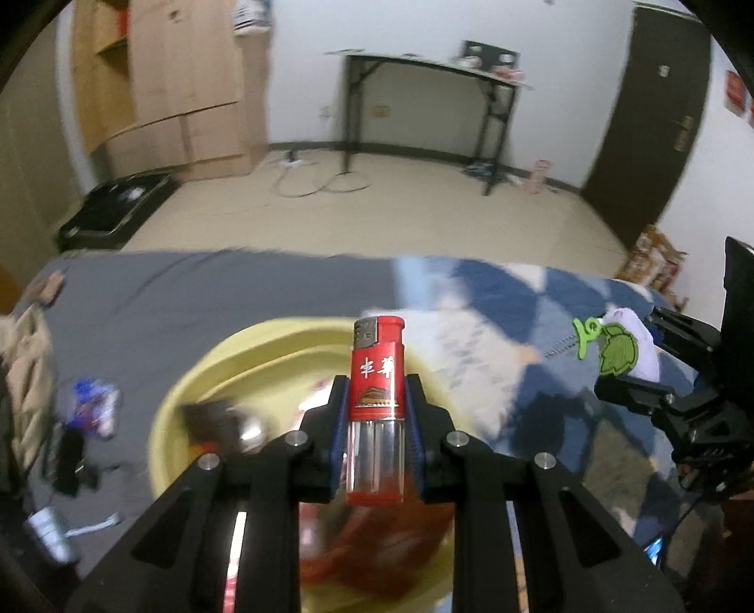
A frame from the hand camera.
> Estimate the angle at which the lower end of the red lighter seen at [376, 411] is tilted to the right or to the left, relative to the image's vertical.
2° to the left
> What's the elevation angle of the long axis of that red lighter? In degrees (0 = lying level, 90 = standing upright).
12°
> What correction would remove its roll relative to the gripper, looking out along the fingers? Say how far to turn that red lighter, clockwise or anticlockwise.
Turn it 2° anticlockwise
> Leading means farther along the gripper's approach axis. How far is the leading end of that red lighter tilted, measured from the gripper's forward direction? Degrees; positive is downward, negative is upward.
-52
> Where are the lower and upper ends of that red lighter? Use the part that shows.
[372, 506] and [379, 315]
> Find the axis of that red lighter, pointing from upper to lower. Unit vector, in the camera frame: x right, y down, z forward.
(-0.03, 0.91, -0.41)
